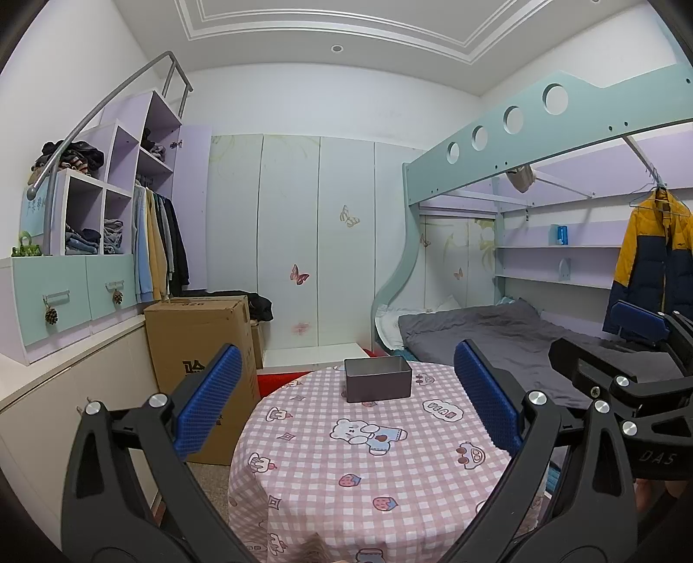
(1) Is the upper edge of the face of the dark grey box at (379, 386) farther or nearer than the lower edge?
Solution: nearer
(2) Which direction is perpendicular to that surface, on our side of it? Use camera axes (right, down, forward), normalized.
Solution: x=0.05, y=0.10, z=-0.99
